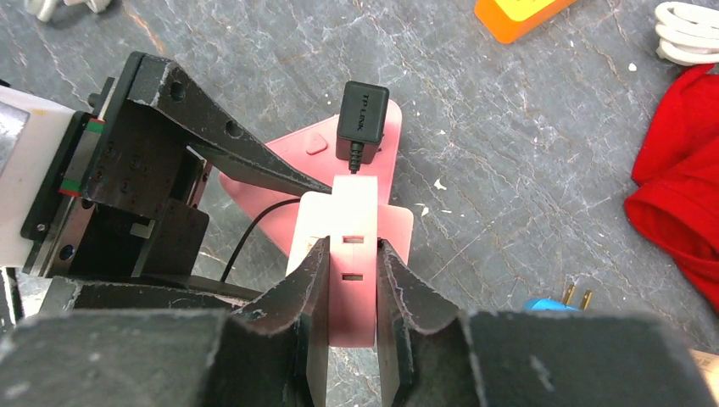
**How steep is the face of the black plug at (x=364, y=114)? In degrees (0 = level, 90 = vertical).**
16°

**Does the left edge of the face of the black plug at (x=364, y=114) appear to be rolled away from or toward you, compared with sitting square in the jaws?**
toward

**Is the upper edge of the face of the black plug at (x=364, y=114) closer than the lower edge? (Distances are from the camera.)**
no

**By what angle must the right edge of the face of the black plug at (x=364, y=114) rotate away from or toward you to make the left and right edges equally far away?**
turn it 15° toward me

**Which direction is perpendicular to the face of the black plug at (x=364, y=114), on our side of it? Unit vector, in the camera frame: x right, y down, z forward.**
[0.23, -0.08, -0.97]

